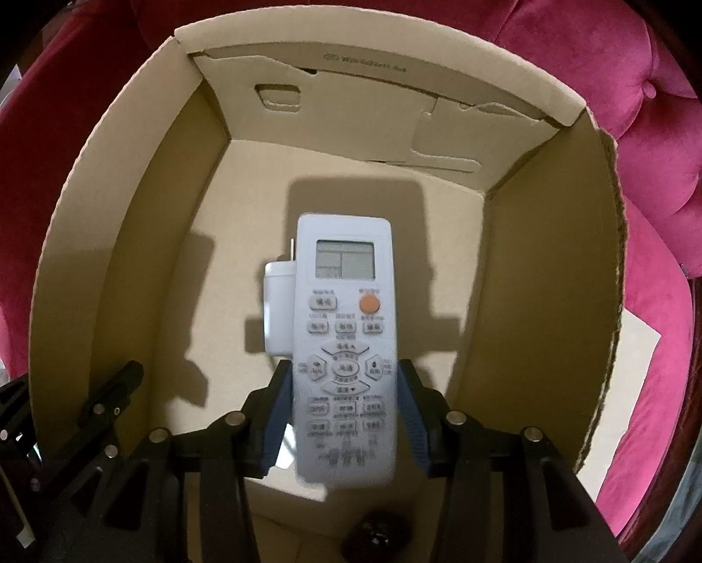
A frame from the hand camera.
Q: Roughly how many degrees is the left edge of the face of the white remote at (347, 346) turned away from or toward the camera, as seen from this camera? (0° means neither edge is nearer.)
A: 6° toward the camera
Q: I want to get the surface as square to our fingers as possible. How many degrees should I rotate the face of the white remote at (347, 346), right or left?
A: Turn it 7° left
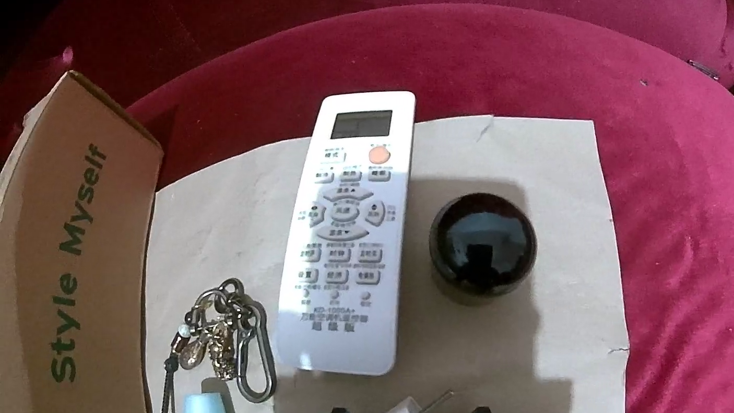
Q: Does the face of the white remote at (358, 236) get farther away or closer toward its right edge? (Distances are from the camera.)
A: Closer
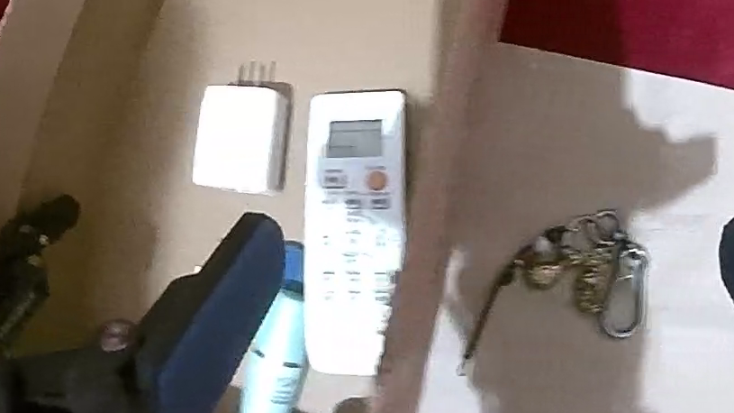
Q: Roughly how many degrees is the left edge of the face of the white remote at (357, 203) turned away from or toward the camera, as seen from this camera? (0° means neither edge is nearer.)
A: 16° away from the camera
